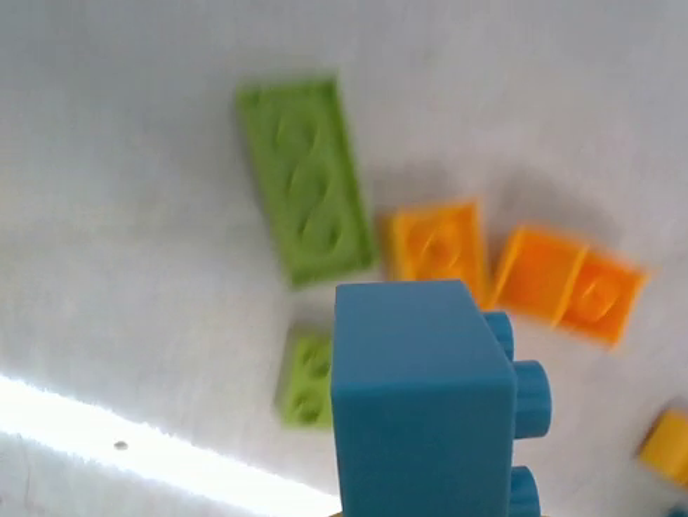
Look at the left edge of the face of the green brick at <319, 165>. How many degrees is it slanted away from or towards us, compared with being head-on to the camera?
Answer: 13° towards us.
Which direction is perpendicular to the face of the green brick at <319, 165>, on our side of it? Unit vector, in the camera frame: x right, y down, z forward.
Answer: x=0.26, y=0.12, z=-0.96
